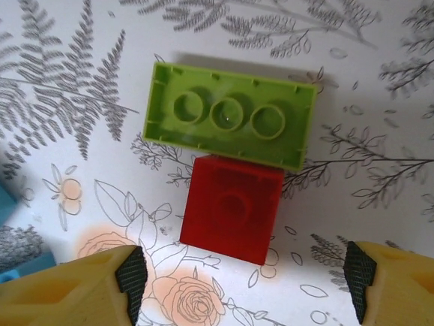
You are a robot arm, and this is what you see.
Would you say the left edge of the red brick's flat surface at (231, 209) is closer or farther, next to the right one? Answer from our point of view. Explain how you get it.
Normal (right, down, forward): [-0.26, 0.11, -0.96]
Result: farther
